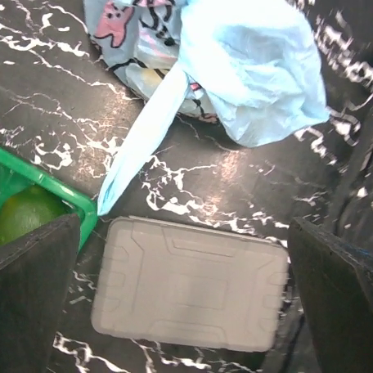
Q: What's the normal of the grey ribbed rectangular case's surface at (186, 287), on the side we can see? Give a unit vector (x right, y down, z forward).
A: (0.18, 0.03, -0.98)
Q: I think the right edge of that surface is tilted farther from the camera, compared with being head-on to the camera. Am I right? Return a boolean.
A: true
